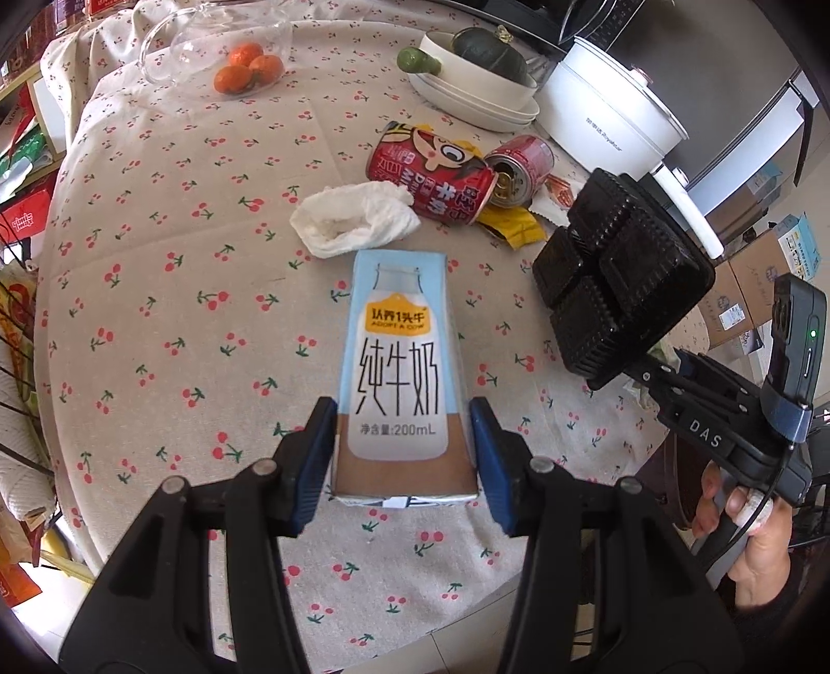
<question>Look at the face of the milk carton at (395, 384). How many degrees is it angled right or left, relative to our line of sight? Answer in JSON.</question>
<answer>{"direction": "right", "degrees": 6}</answer>
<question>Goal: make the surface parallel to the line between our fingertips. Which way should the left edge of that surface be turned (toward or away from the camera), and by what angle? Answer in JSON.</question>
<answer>{"turn": "away", "degrees": 5}</answer>
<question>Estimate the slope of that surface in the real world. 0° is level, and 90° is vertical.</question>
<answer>17 deg</answer>
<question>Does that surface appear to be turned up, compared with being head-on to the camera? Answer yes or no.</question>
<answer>yes</answer>
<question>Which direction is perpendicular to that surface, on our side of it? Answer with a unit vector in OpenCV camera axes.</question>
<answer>x=0.14, y=-0.55, z=-0.82</answer>
